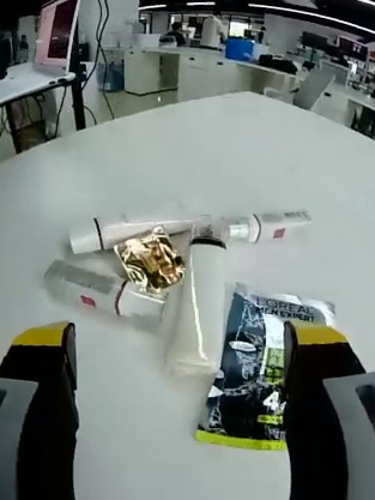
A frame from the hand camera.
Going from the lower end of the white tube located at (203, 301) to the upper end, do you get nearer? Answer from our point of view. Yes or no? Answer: no
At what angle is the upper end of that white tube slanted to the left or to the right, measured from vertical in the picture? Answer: 6° right
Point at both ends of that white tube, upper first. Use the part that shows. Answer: (209, 226) and (195, 375)
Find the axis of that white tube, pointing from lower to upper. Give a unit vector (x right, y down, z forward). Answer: (0.12, -0.75, 0.65)
